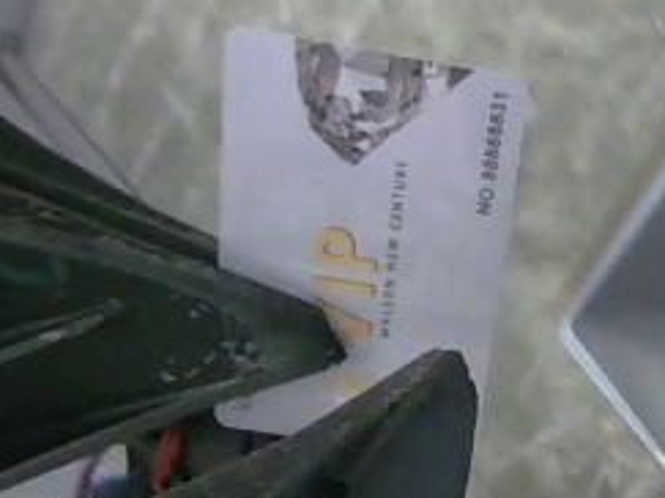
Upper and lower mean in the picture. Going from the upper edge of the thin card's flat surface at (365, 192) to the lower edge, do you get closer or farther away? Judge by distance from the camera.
farther away
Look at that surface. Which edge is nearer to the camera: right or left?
right
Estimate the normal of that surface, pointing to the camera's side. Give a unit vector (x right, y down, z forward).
(-0.26, 0.40, -0.88)
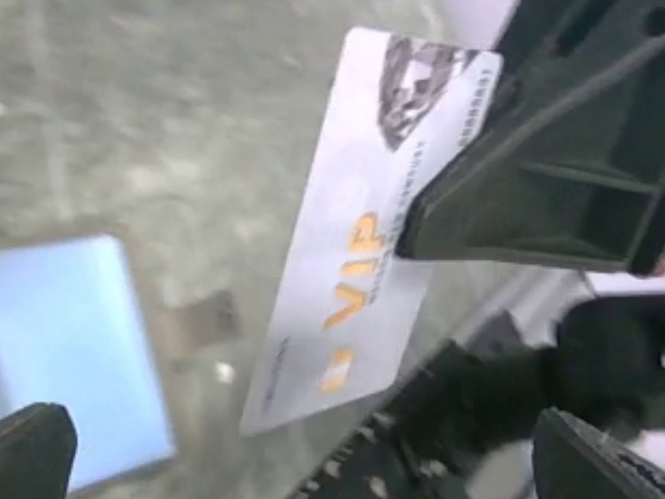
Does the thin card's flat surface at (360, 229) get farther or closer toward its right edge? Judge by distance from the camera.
farther
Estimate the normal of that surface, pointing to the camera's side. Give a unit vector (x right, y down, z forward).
(0.70, 0.41, -0.58)
